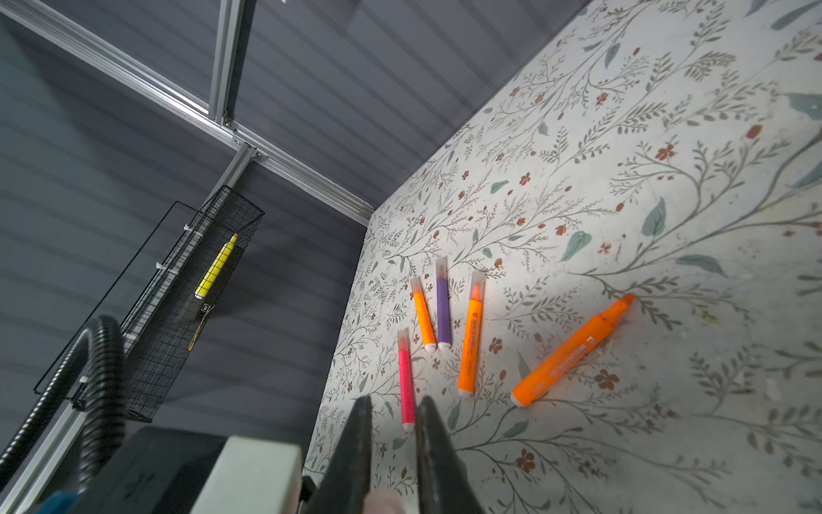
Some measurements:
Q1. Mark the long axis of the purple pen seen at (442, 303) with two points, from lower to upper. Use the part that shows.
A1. (445, 350) and (440, 257)

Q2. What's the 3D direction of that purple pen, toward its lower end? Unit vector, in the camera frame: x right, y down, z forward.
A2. x=-0.03, y=0.76, z=-0.65

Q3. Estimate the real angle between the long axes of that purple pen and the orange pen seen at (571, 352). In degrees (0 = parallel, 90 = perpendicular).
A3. 67°

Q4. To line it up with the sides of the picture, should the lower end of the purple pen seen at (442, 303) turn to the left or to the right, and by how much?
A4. turn it 3° to the left

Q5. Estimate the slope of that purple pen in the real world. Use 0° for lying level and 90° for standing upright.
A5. 0°

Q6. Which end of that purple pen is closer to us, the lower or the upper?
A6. the lower end

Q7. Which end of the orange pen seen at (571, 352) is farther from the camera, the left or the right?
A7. the left end

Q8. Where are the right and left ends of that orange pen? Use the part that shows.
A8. (634, 296) and (514, 403)

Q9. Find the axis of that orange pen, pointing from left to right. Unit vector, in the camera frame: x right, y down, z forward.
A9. x=0.60, y=-0.74, z=-0.30

